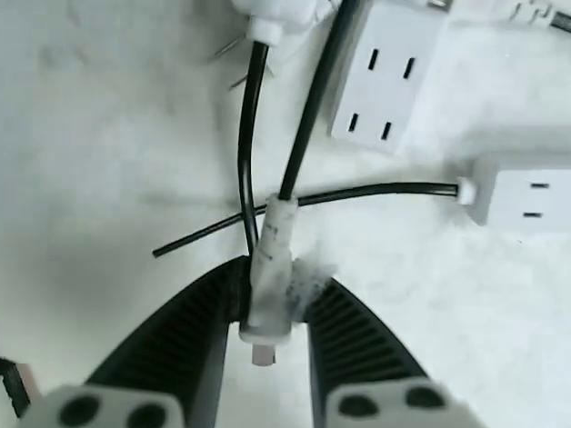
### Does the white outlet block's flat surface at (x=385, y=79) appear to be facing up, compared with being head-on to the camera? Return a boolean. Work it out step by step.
Normal (right, down, forward): [-0.15, 0.44, -0.88]
Result: False

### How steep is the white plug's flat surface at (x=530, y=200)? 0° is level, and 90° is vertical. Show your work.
Normal (right, down, forward): [-0.08, 0.41, -0.91]
Up: [-0.03, 0.37, -0.93]
Result: 4°

